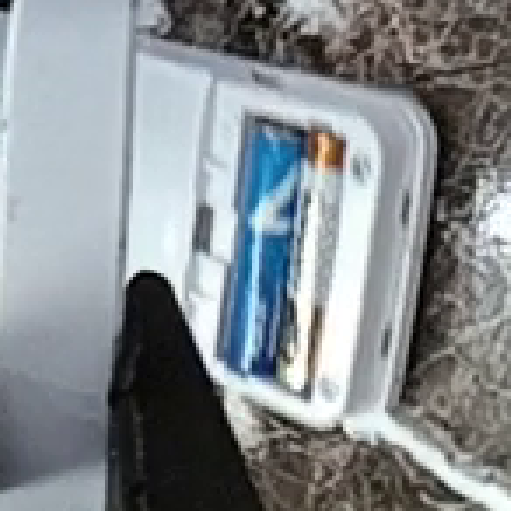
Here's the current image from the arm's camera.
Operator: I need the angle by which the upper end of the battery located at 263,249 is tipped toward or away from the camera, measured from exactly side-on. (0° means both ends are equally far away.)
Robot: Toward by 18°.
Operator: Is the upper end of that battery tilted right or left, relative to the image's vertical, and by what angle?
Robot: Right by 7°.
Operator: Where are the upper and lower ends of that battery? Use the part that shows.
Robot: 276,121 and 247,377
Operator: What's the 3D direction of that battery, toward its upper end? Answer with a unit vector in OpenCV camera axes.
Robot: x=0.09, y=-0.94, z=-0.32
